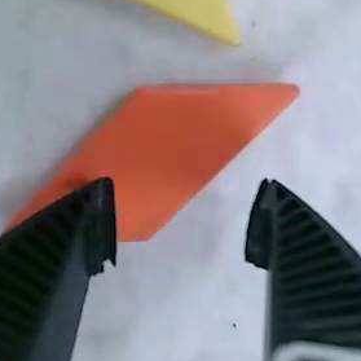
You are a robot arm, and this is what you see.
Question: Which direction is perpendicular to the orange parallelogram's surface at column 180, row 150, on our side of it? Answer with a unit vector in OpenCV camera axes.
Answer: [0.02, 0.43, -0.90]

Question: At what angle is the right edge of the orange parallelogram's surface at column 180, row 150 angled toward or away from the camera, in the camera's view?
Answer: away by 1 degree

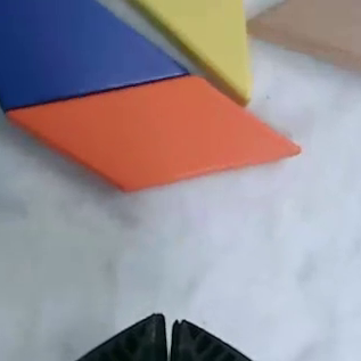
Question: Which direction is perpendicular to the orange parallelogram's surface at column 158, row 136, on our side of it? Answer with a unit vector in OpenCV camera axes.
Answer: [0.07, -0.07, -0.99]

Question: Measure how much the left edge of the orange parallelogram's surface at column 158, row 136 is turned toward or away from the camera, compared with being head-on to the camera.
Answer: toward by 2 degrees

